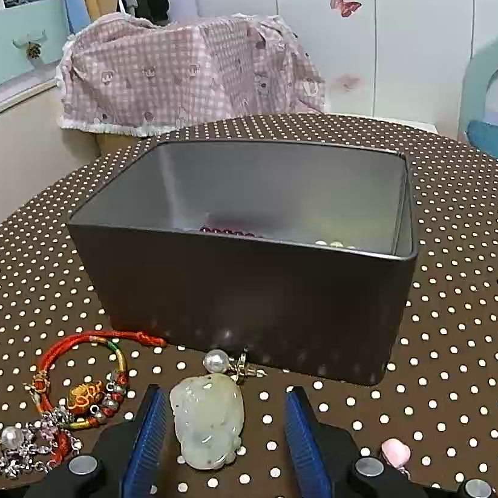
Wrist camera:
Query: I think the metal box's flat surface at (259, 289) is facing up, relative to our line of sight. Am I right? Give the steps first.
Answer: Normal (right, down, forward): [-0.31, 0.57, -0.76]
Result: no
